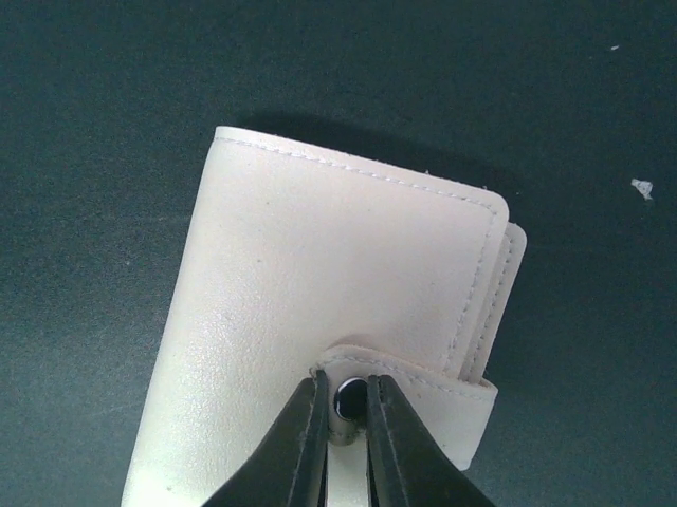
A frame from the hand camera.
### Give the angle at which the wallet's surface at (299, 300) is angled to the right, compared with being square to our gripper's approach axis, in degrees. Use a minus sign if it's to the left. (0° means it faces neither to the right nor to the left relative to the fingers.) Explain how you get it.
Normal (right, down, forward): [-0.02, 0.07, -1.00]
Fingers: [0.01, -0.43, 0.90]
Result: -1

